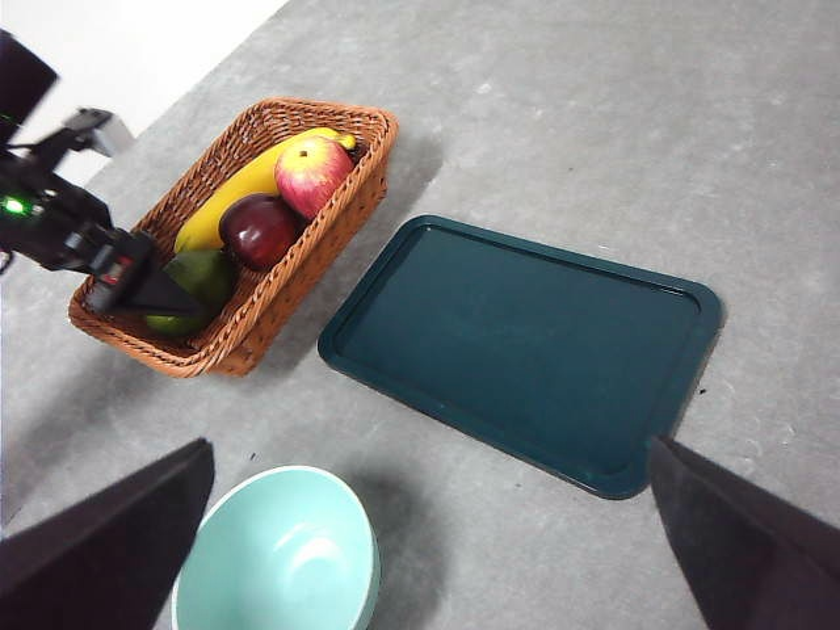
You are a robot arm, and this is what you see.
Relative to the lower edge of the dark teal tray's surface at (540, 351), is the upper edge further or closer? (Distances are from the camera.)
Further
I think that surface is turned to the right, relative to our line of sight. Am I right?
No
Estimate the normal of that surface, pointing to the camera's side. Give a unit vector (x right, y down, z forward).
(-0.31, -0.57, -0.76)
